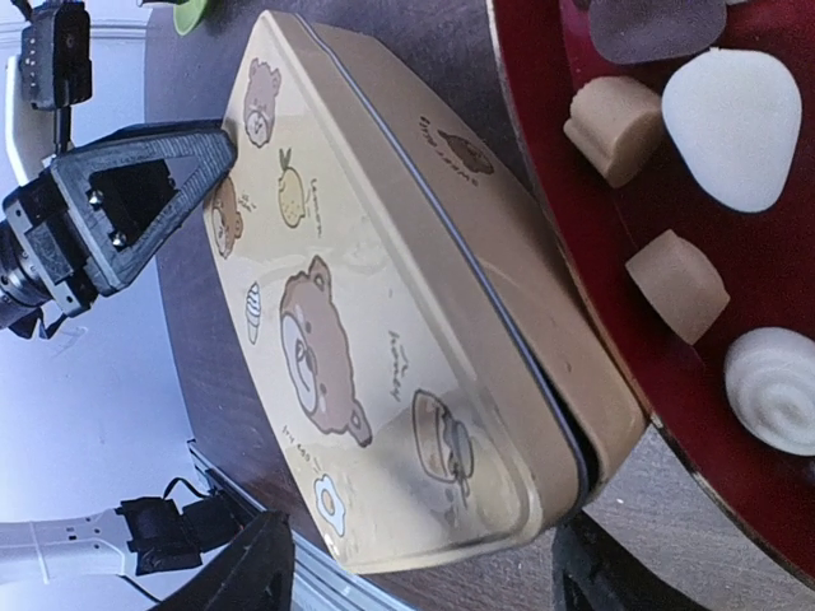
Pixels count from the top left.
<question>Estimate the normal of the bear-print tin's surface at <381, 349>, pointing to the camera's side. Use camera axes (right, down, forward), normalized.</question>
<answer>[-0.76, 0.14, -0.64]</answer>
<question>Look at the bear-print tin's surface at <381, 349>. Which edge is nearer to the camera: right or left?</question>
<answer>The right edge.</answer>
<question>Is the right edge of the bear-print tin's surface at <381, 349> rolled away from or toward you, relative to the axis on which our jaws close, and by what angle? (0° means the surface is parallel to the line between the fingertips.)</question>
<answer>48 deg toward me.</answer>
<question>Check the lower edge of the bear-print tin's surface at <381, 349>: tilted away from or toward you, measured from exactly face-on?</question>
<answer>Away from me.</answer>
